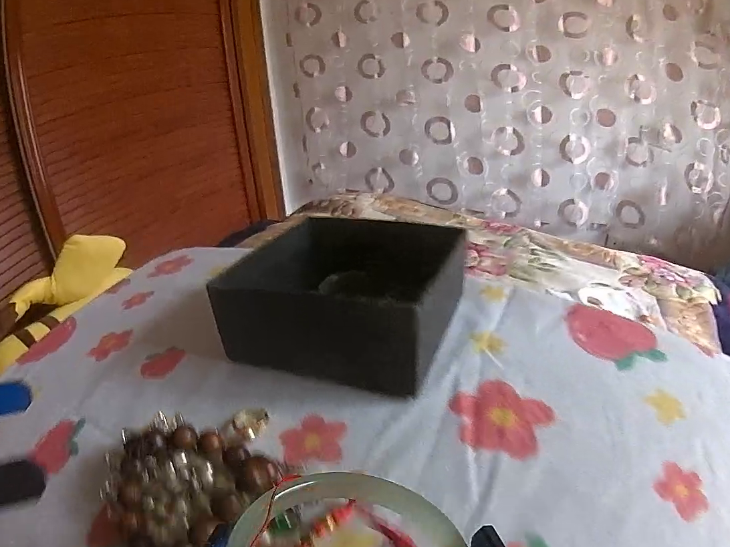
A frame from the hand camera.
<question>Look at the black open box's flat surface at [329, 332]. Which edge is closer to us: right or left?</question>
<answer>Right</answer>
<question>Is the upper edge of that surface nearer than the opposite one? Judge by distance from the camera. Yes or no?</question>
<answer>Yes</answer>
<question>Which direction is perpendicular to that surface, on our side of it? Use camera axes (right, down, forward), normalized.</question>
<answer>[-0.37, 0.41, -0.83]</answer>
